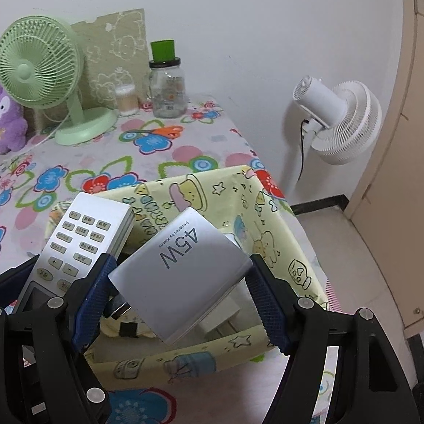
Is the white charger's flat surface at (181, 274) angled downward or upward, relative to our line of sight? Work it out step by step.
Normal (right, down, forward): [0.04, -0.47, -0.88]
Result: up
